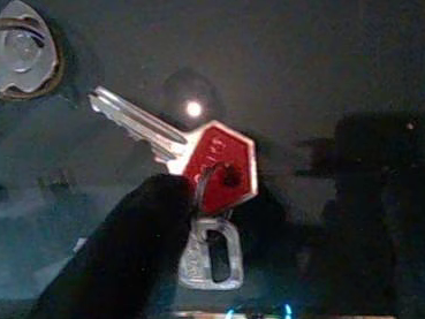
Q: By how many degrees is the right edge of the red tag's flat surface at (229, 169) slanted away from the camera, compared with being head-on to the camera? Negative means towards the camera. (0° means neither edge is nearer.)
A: -6
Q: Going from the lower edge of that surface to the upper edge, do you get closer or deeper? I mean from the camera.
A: deeper
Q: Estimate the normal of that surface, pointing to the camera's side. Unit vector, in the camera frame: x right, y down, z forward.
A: x=-0.14, y=-0.26, z=-0.95
